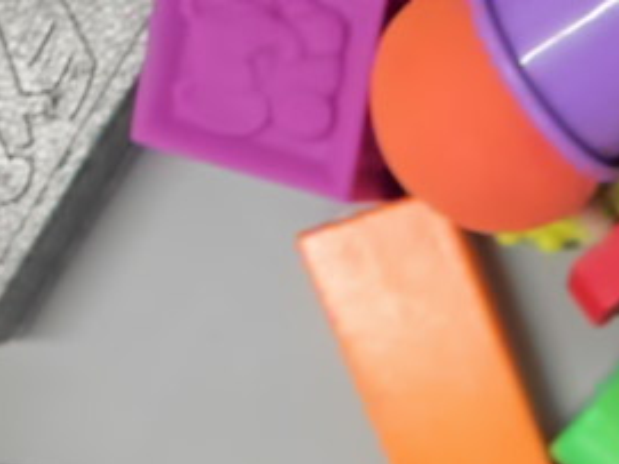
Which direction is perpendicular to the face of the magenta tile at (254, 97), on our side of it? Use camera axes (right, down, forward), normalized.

x=-0.29, y=-0.03, z=-0.96

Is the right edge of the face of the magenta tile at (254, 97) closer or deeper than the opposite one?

Closer.

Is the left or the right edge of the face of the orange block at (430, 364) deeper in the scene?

The left edge.

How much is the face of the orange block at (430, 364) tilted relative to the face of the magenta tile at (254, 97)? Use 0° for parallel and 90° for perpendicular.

5°.

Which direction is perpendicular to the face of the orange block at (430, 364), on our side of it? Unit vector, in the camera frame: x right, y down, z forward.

x=-0.28, y=0.06, z=-0.96

